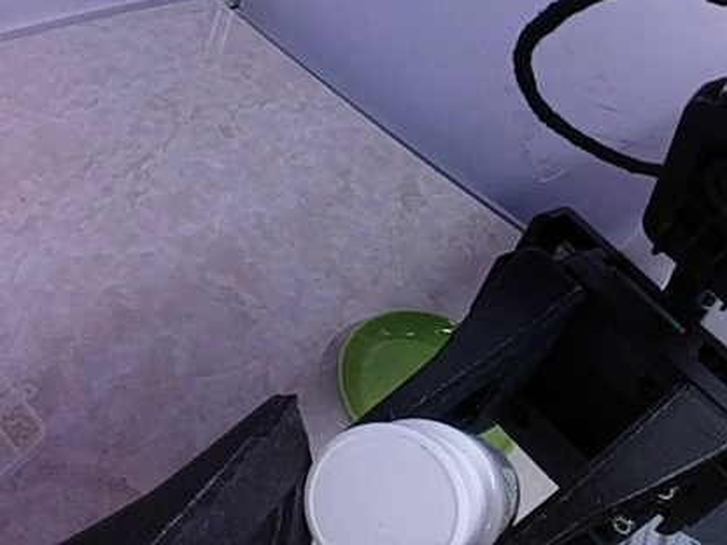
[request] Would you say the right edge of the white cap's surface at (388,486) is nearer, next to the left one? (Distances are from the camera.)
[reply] yep
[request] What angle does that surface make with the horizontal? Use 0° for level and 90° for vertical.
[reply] 47°
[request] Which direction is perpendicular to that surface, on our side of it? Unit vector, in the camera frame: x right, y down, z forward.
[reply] (-0.35, -0.23, -0.91)
